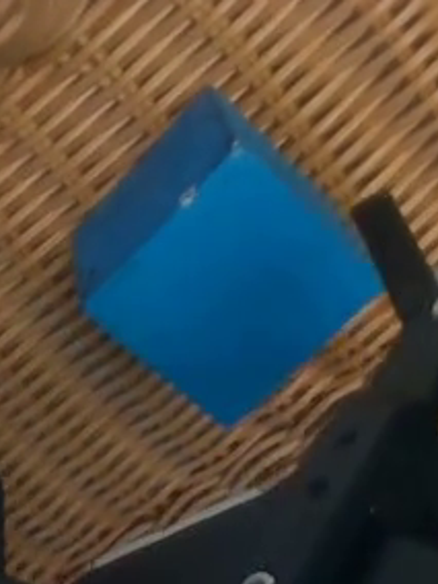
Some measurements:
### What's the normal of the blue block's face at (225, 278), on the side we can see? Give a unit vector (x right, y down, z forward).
(0.12, 0.41, -0.91)

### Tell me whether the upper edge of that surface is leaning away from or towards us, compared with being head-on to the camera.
Towards

